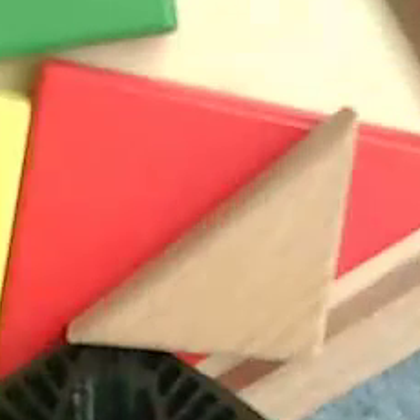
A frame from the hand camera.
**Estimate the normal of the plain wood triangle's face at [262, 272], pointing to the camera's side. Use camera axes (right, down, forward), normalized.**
[0.13, 0.32, -0.94]

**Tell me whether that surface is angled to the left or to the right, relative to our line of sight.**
Right.

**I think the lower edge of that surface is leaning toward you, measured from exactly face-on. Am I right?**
No.

